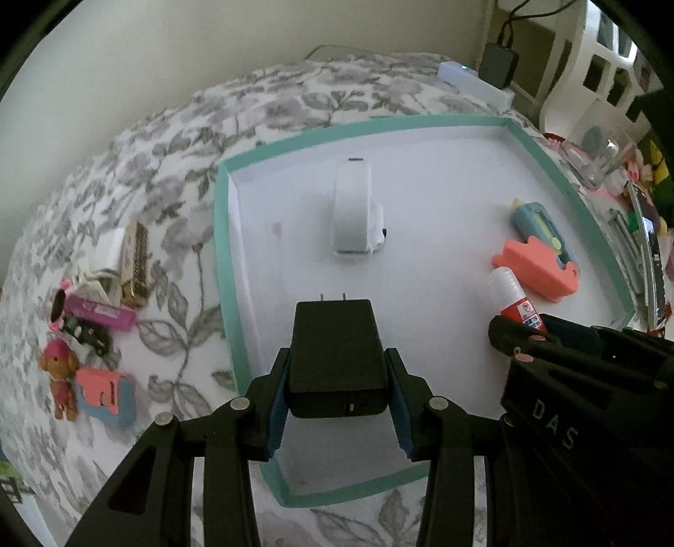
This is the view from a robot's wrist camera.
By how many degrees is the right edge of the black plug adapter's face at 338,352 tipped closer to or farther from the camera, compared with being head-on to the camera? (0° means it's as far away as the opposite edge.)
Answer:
closer by 3°
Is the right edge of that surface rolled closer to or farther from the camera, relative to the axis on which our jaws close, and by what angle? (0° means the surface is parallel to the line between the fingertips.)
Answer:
closer by 3°
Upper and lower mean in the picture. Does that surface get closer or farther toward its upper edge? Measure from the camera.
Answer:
farther
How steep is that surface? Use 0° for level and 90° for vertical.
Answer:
29°
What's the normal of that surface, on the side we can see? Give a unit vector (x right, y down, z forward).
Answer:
x=-0.04, y=-0.80, z=-0.60
